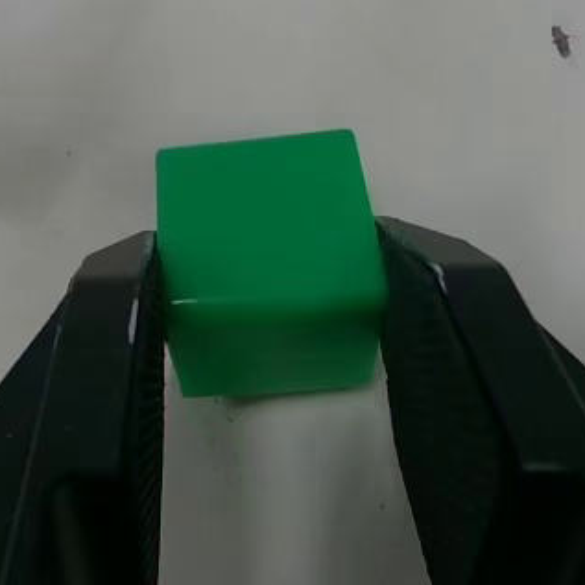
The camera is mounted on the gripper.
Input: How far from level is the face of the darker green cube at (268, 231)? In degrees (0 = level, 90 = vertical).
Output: 7 degrees.
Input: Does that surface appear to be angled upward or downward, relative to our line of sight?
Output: Upward.
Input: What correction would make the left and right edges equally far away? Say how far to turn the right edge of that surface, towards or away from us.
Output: Turn it away from us by 4 degrees.
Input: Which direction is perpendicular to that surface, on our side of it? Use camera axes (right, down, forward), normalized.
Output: x=-0.03, y=-0.48, z=-0.88
